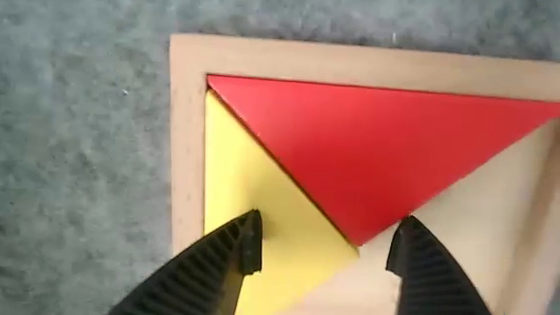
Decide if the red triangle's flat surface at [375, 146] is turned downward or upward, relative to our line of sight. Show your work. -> Normal (right, down, forward): [-0.08, 0.34, -0.94]
Result: Down
